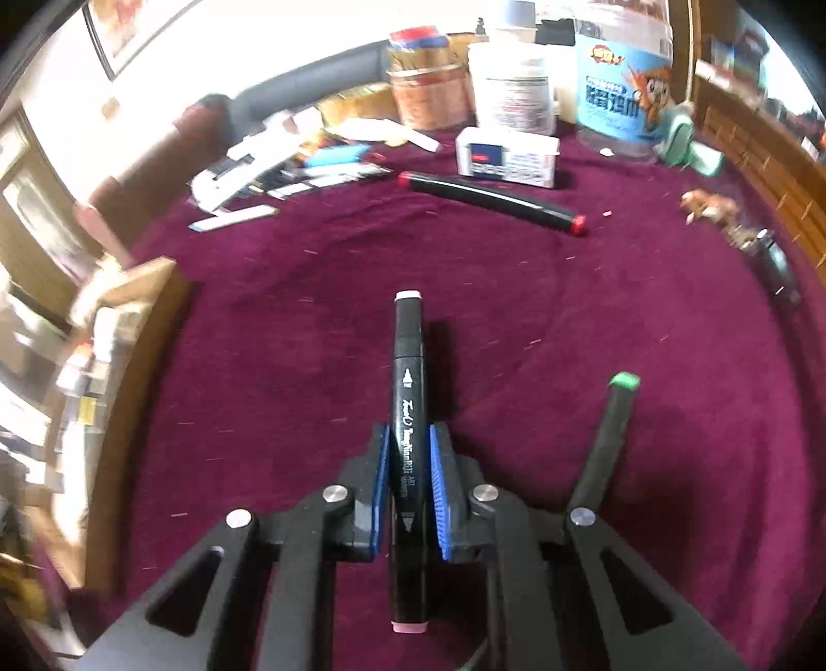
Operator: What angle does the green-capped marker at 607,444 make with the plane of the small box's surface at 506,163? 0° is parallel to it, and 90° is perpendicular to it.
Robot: 83 degrees
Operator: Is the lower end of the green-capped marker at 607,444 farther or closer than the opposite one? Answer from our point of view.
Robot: closer
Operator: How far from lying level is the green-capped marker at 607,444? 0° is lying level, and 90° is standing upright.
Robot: 1 degree
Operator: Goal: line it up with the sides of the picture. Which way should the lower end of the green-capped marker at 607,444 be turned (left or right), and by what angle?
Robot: turn it right by 18 degrees
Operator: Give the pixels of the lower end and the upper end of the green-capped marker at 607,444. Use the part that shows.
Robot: 580,514 and 626,372
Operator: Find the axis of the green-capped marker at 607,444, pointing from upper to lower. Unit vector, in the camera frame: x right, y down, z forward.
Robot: (-0.50, 0.77, -0.40)
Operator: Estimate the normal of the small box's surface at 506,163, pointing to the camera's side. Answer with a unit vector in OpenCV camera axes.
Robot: (-0.41, 0.78, -0.48)
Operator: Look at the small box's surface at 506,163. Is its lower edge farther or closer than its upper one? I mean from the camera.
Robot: farther
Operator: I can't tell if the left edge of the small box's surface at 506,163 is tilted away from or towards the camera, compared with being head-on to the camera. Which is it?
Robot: away from the camera
